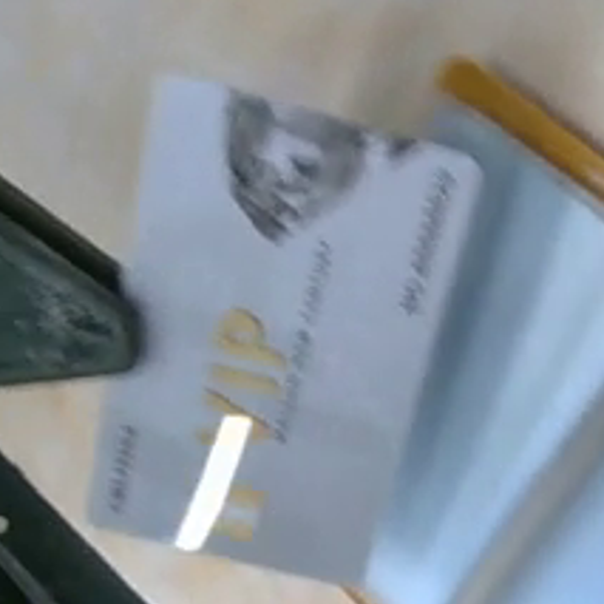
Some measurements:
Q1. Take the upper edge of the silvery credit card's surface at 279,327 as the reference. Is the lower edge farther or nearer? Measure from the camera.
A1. Farther.

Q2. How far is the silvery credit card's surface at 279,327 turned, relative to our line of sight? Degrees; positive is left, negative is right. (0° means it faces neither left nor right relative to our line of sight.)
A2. 11

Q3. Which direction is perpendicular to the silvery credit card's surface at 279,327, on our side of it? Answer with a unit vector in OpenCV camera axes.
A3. x=-0.16, y=0.26, z=-0.95

